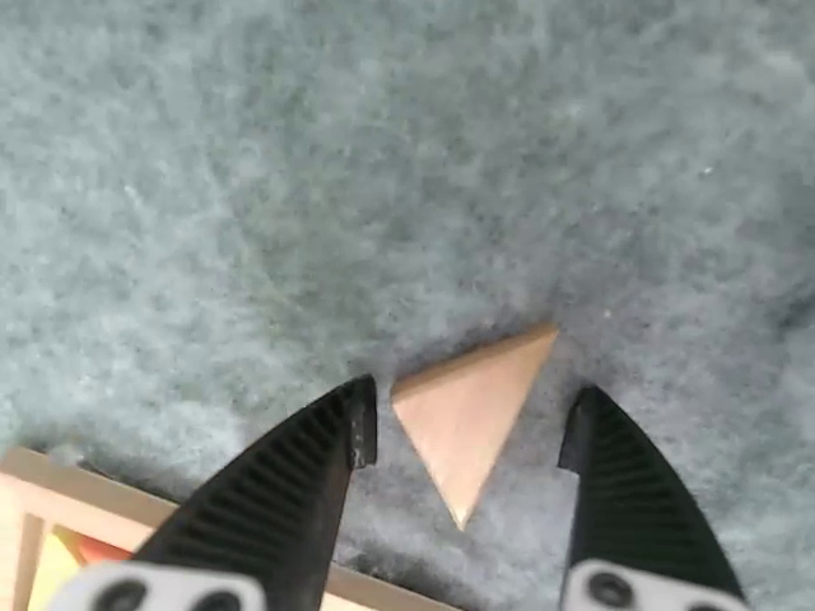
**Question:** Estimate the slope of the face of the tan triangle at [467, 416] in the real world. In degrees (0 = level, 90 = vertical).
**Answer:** 4 deg

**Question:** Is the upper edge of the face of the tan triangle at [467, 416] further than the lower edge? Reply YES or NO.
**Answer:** NO

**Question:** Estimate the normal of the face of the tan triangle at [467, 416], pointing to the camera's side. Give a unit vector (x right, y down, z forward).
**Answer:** (-0.05, 0.38, -0.92)

